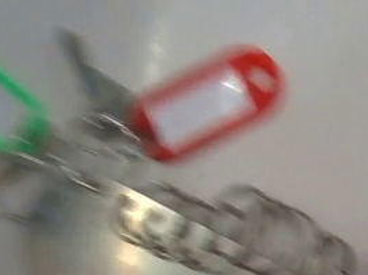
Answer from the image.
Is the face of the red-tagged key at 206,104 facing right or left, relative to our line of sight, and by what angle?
18° left.

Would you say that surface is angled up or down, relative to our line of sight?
Up.

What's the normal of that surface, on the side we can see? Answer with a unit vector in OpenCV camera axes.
[-0.33, -0.30, -0.90]

